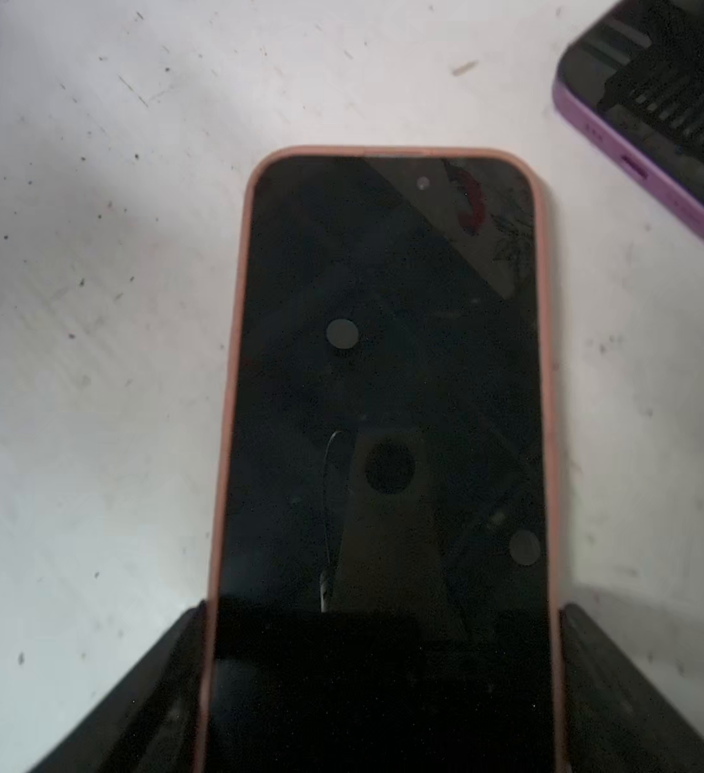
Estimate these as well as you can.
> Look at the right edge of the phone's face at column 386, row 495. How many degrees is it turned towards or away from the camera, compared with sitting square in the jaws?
2 degrees towards
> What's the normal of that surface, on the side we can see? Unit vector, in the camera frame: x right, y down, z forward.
[-0.10, -0.20, -0.97]
